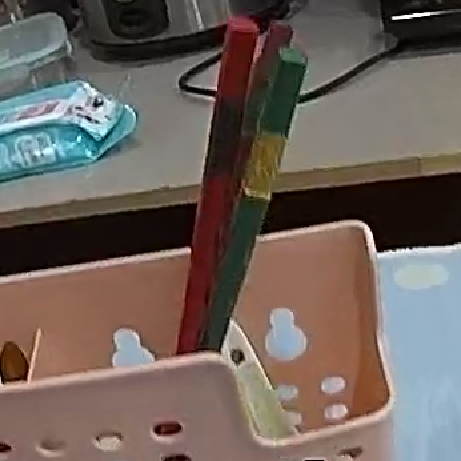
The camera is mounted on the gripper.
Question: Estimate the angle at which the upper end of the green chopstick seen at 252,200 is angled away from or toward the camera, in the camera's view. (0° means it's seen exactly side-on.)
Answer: Toward by 34°.

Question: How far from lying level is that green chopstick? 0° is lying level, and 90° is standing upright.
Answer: 67°.

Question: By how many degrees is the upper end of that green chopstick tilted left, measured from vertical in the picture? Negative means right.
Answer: -16

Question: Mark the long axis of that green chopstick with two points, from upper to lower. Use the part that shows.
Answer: 295,47 and 208,353

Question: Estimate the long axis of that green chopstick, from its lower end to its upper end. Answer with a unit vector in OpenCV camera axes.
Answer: [0.22, -0.79, -0.58]

